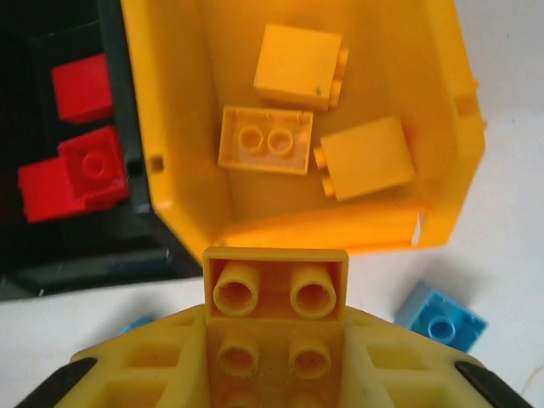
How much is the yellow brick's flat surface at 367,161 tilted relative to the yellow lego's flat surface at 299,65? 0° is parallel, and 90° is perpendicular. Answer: 3 degrees
